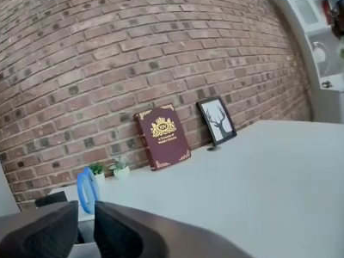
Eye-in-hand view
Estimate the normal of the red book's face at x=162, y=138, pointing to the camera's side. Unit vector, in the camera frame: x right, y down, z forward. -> [0.44, -0.20, -0.87]
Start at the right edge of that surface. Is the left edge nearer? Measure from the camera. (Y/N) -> Y
